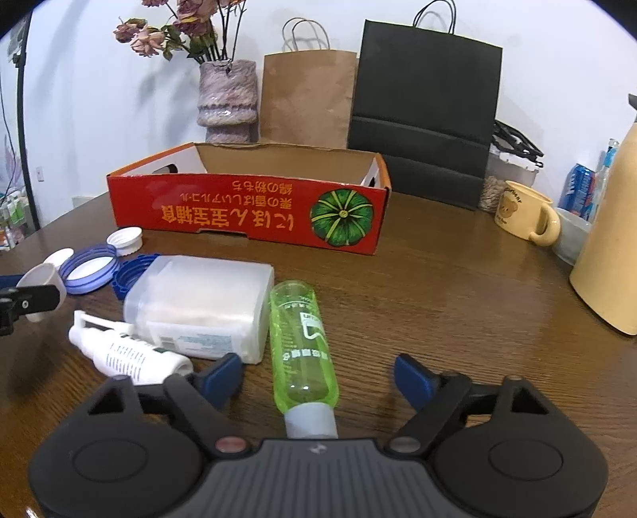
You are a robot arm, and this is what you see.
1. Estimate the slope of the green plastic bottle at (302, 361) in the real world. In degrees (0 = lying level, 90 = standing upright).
4°
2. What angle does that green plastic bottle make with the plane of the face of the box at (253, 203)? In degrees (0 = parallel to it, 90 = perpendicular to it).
73°
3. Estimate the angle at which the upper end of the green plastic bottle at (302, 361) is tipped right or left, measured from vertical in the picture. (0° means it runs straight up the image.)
8° left
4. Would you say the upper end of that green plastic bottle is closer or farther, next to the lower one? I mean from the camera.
farther
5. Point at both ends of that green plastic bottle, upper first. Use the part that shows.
(291, 280) and (315, 441)
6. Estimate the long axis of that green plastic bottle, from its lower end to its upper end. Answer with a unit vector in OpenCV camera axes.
[-0.15, -0.56, 0.81]
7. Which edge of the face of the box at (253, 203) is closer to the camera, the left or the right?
right
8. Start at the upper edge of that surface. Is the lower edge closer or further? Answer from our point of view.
further
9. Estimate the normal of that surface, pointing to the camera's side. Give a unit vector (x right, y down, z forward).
[-0.15, 0.52, -0.84]
